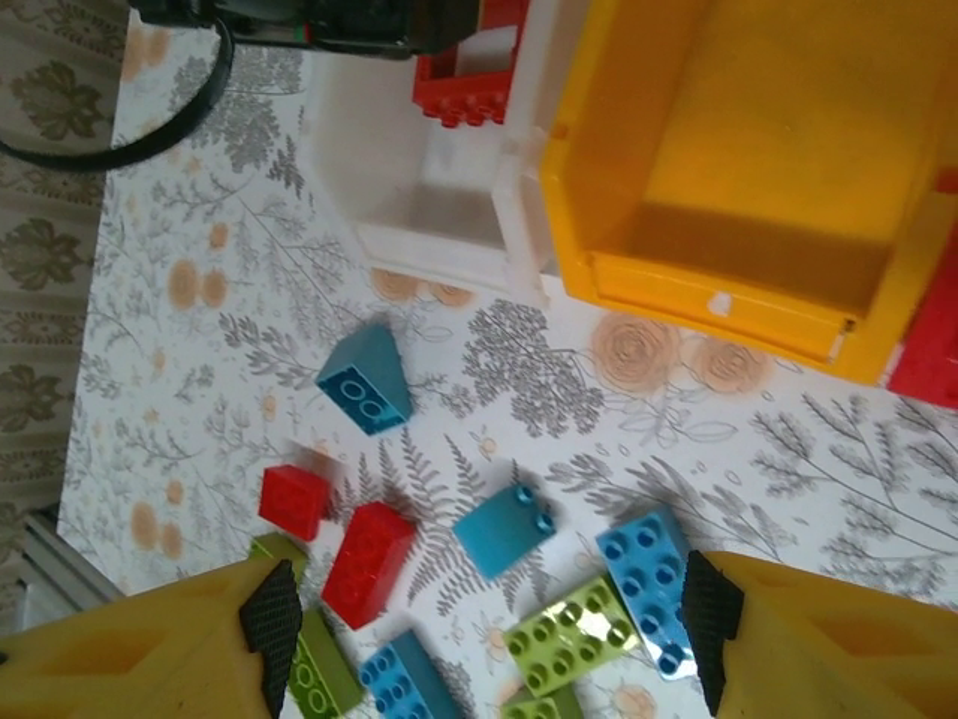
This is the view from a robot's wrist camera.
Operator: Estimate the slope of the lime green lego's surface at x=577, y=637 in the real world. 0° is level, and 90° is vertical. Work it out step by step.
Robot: Normal (right, down, forward): x=-0.54, y=-0.02, z=-0.84
Up: x=-0.53, y=0.00, z=-0.85
Result: 1 degree
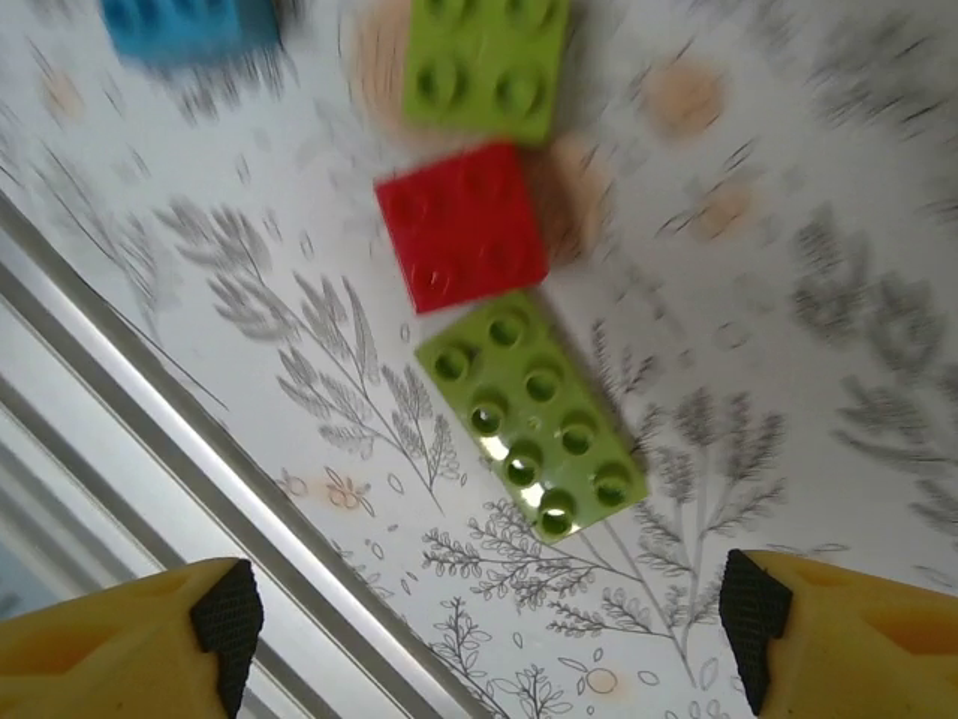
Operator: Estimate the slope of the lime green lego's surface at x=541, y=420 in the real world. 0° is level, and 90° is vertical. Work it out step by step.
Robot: Normal (right, down, forward): x=-0.11, y=0.25, z=-0.96
Up: x=-0.16, y=0.25, z=-0.95
Result: 3 degrees
